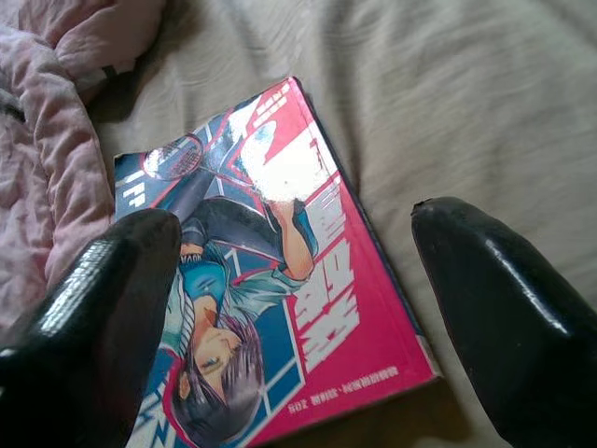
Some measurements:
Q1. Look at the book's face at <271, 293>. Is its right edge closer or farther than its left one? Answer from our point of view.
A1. Closer.

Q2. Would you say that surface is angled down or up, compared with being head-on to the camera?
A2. Up.

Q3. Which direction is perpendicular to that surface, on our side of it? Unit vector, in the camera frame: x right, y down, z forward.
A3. x=-0.35, y=-0.48, z=-0.80

